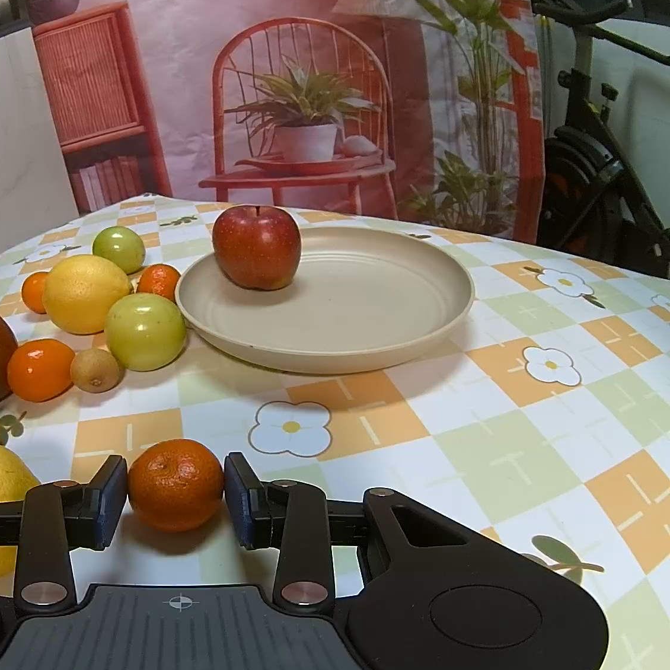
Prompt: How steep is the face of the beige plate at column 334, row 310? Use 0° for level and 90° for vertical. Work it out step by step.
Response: Normal (right, down, forward): (0.00, -0.83, -0.56)
Up: (0.00, -0.86, -0.51)
Result: 3°

